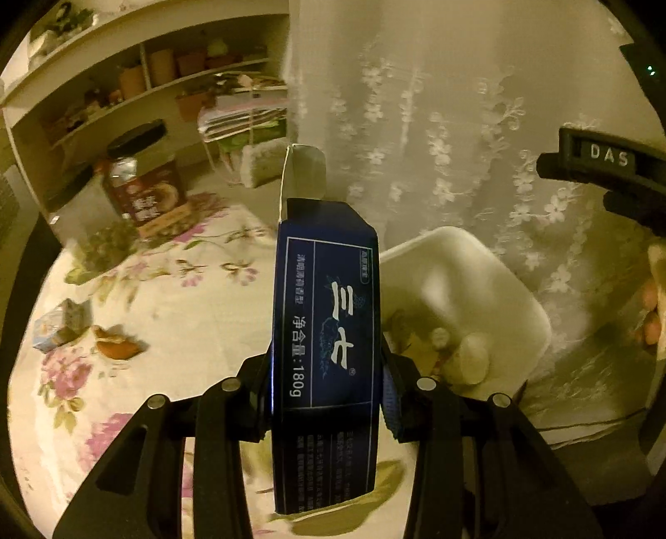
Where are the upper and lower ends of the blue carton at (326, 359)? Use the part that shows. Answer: (328, 198) and (324, 516)
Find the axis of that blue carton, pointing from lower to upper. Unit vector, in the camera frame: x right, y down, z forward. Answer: [0.01, -0.98, 0.21]
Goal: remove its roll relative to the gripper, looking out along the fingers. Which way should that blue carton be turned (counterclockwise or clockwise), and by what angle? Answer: turn it 1° counterclockwise
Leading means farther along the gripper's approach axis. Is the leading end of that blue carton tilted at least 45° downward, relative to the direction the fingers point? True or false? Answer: false
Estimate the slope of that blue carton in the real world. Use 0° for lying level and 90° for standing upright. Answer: 27°
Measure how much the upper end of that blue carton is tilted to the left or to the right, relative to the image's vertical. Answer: 1° to the right
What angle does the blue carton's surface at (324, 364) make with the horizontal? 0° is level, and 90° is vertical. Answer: 31°
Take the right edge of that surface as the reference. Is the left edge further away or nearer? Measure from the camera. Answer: nearer
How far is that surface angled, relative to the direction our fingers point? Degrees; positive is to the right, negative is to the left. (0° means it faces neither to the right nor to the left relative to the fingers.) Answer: 17
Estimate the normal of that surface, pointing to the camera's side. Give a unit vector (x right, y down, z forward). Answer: [0.30, -0.20, -0.93]
